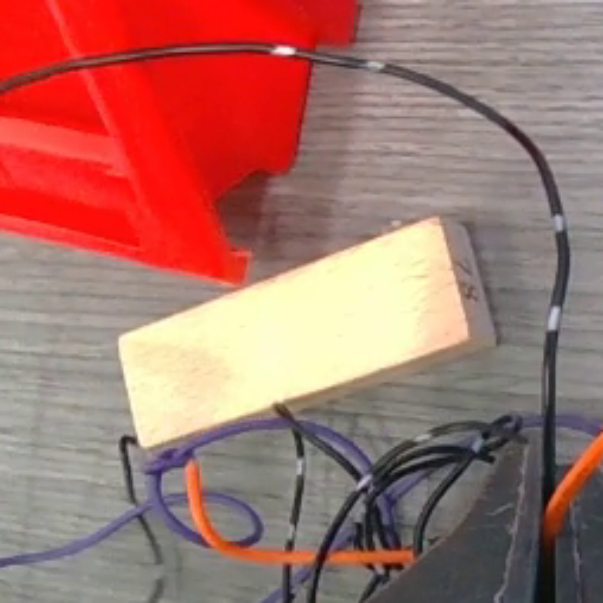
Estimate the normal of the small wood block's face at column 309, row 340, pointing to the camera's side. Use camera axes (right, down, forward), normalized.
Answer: (-0.52, -0.07, -0.85)
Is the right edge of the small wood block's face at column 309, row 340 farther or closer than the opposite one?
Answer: closer
